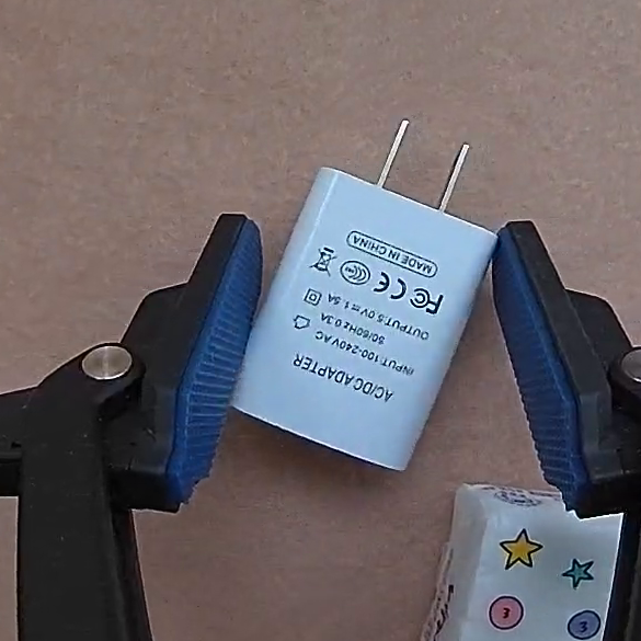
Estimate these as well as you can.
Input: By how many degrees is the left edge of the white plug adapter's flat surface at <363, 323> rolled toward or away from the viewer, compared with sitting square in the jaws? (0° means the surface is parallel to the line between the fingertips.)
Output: toward by 6 degrees
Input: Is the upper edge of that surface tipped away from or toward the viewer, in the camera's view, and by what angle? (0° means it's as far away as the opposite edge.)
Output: away by 2 degrees
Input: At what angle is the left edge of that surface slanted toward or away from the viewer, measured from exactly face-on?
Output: toward by 6 degrees
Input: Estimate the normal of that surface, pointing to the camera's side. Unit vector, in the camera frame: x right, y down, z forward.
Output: x=0.04, y=-0.04, z=-1.00
